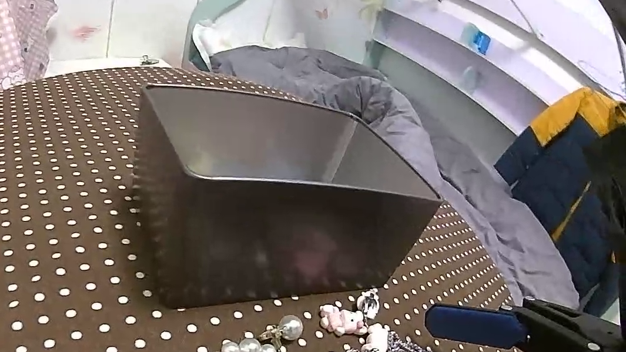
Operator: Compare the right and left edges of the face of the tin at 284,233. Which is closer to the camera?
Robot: left
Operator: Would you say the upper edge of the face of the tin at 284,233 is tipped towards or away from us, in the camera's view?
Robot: towards
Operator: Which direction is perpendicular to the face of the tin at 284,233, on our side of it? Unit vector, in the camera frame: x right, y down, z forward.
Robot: x=0.48, y=0.56, z=-0.68
